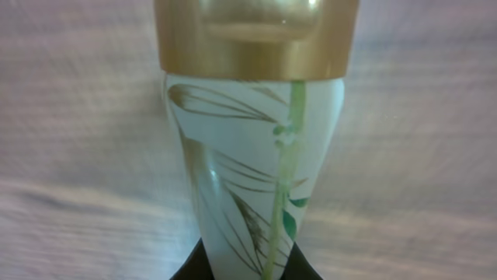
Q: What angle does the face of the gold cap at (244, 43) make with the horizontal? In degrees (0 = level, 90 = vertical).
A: 6 deg
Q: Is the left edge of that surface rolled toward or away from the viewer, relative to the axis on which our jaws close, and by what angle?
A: away by 2 deg
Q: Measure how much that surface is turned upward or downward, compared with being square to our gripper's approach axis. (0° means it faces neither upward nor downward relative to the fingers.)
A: up by 9 deg
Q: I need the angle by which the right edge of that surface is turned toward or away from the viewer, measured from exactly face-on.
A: toward by 3 deg
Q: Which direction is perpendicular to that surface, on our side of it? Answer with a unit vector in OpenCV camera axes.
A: x=-0.04, y=0.27, z=-0.96
